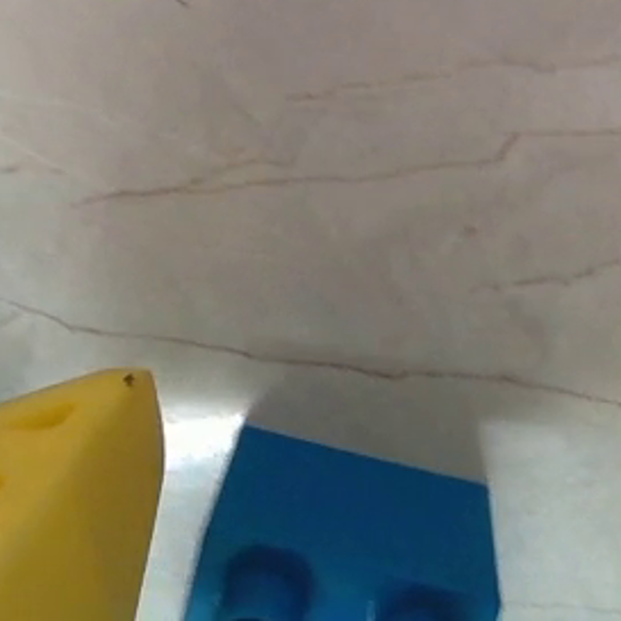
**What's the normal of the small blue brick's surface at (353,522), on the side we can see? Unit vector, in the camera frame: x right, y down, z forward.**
[0.18, -0.83, -0.53]

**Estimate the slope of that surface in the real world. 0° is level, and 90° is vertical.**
83°

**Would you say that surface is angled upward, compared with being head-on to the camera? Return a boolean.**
true

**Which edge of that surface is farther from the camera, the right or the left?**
the right edge

